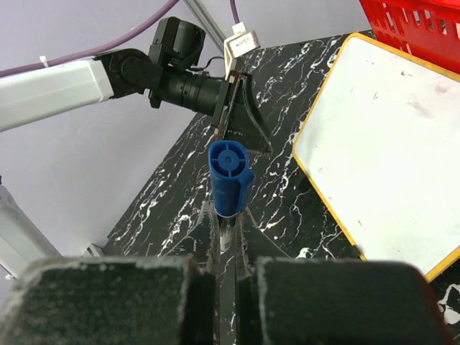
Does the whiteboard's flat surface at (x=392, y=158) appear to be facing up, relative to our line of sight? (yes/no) yes
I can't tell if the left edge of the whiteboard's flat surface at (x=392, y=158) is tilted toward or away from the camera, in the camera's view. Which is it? away
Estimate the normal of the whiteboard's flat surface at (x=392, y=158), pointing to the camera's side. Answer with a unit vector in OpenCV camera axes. (-0.93, -0.12, -0.35)
